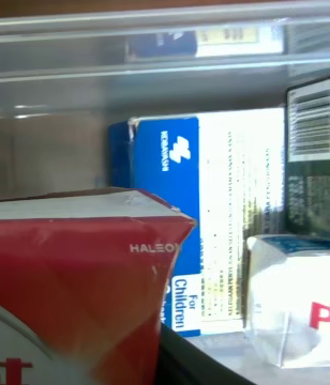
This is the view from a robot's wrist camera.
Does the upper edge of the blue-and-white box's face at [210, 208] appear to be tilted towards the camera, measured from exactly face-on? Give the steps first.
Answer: Normal (right, down, forward): [0.49, 0.09, -0.87]
Result: yes
